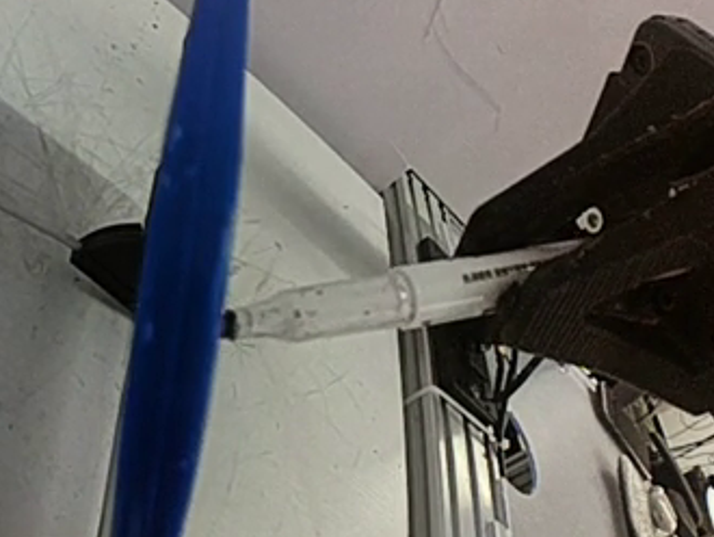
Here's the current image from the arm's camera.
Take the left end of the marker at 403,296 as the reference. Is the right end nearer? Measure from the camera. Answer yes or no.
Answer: No.
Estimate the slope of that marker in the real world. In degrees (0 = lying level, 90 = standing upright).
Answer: 32 degrees.
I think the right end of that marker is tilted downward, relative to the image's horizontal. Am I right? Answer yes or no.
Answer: No.
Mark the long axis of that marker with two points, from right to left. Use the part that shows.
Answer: 583,254 and 223,334
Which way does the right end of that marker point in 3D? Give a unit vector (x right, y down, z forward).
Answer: x=0.85, y=-0.16, z=0.50
